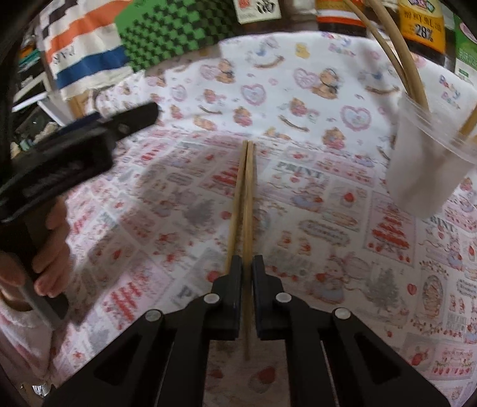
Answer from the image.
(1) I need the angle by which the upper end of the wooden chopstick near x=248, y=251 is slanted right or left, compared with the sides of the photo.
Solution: right by 1 degree
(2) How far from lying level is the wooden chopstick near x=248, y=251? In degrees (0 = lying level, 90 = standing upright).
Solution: 3 degrees
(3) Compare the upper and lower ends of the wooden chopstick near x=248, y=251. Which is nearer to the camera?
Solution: lower
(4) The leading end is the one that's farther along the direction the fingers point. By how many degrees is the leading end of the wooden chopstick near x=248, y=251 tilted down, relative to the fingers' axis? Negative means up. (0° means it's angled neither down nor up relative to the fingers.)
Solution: -38
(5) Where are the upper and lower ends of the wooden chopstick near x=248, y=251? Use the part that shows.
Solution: x=249, y=141 and x=246, y=360
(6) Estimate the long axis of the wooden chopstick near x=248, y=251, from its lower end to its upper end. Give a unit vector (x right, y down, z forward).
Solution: (0.04, -0.77, 0.63)
